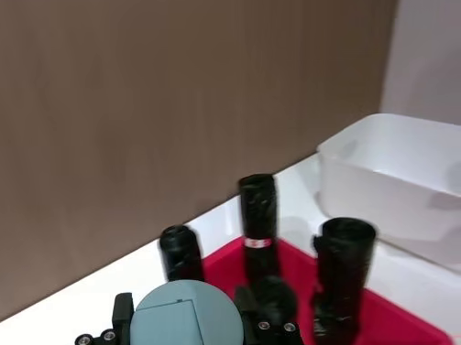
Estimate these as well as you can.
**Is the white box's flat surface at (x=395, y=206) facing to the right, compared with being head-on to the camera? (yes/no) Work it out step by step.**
Normal (right, down, forward): [-0.71, 0.45, -0.55]
Result: no

